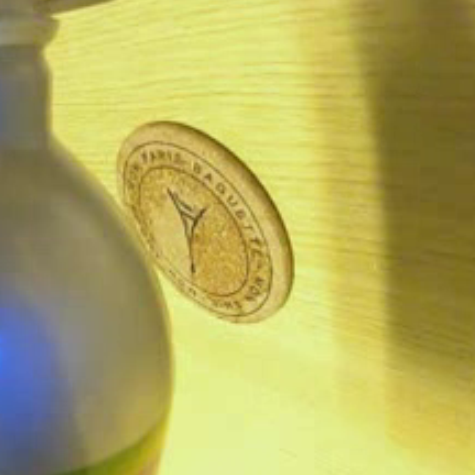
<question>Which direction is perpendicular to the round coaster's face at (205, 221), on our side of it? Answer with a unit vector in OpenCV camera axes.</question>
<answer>x=-0.66, y=0.45, z=-0.60</answer>
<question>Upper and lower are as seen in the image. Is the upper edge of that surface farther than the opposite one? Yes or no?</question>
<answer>No</answer>
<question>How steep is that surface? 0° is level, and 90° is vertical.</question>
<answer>2 degrees</answer>
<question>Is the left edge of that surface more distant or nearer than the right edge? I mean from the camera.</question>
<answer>More distant</answer>
